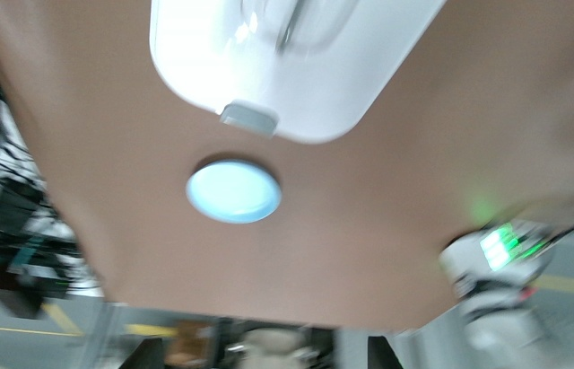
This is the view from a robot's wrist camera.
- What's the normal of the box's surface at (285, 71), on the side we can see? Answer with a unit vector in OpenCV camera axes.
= (-0.01, 0.73, -0.69)
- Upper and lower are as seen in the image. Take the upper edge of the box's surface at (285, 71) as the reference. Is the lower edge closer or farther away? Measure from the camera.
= farther away
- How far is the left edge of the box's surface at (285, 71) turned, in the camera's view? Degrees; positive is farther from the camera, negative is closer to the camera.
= 1
